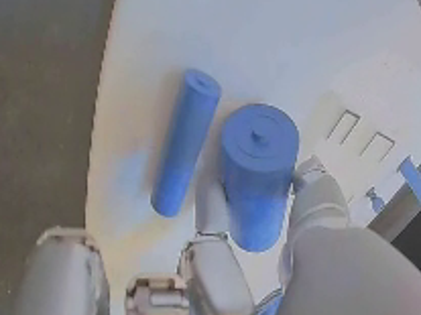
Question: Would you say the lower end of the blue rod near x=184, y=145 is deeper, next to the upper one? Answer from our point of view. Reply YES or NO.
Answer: YES

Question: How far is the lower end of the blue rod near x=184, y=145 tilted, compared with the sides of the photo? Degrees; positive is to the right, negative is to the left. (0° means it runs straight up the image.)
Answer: -17

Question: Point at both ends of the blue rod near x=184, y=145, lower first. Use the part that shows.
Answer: x=164, y=216 and x=206, y=74

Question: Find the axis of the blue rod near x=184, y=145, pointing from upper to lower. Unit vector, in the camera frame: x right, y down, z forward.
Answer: (-0.35, 0.77, 0.54)

